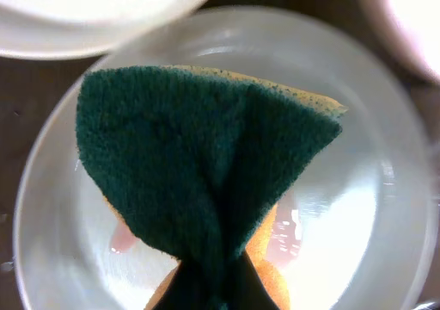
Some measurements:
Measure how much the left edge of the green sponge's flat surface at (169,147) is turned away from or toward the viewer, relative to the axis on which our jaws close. Toward by 1 degree.
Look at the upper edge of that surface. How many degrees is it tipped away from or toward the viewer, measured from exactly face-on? Toward by 11 degrees.
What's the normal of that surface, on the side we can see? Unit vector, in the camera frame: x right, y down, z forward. [0.01, 0.21, -0.98]
